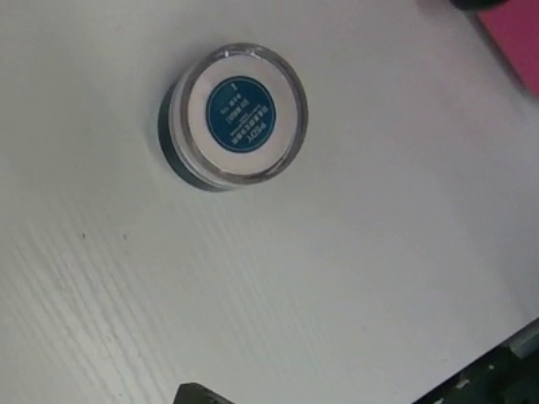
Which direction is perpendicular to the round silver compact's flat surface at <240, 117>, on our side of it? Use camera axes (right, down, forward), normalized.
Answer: [0.53, -0.12, -0.84]
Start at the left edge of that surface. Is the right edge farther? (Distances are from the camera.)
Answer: yes
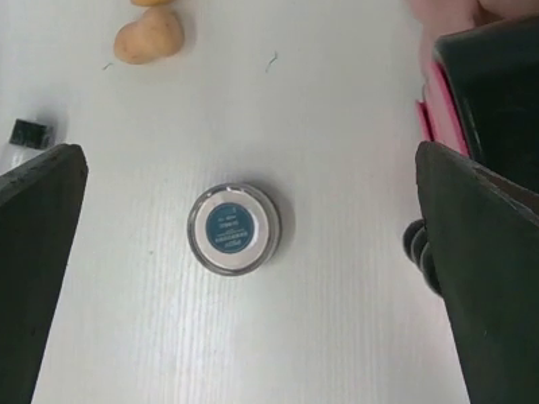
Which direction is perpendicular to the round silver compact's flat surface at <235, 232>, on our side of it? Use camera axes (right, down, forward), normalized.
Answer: [-0.20, 0.02, -0.98]
